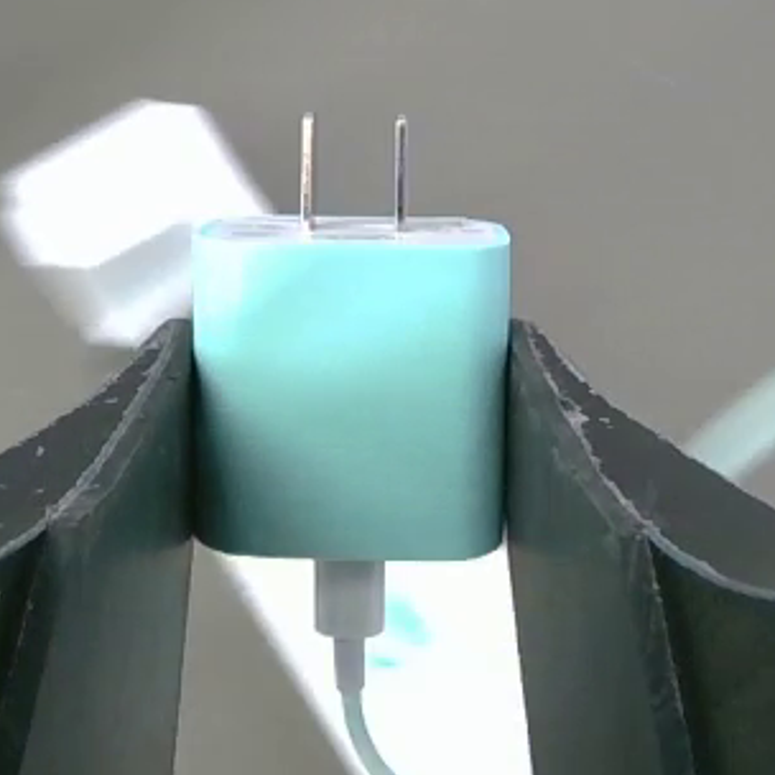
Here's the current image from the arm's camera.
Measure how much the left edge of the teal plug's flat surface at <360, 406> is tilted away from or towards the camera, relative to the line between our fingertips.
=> 1° towards
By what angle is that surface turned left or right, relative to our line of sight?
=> 0°
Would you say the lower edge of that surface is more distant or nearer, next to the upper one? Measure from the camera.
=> more distant
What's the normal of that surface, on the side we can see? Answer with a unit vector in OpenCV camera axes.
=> x=0.03, y=0.25, z=-0.97
